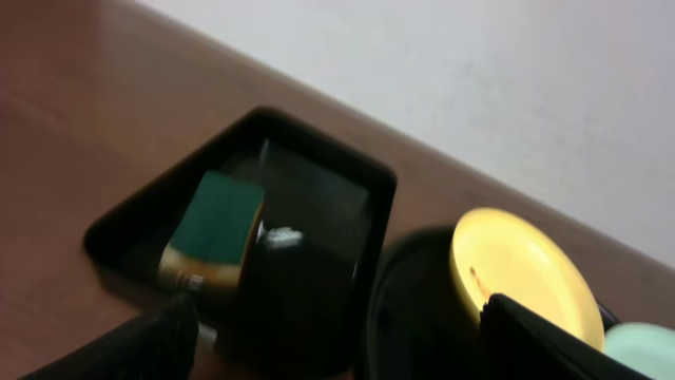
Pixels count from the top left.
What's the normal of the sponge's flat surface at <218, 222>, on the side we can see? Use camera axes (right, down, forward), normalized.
x=0.35, y=-0.71, z=-0.61
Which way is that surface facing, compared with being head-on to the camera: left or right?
Right
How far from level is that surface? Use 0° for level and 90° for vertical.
3 degrees
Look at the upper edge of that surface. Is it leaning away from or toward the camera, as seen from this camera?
Away
